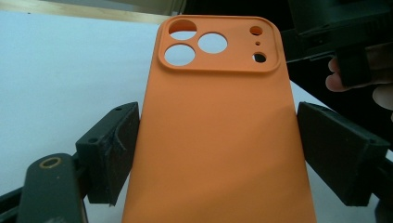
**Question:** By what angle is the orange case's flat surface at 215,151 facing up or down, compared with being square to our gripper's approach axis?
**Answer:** 41 deg up

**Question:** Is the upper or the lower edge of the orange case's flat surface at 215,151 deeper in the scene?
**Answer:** Upper

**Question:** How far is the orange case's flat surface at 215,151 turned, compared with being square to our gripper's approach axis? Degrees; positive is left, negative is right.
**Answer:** 1

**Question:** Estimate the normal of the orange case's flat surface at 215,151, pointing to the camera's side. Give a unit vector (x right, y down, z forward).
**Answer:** x=-0.02, y=-0.38, z=-0.93

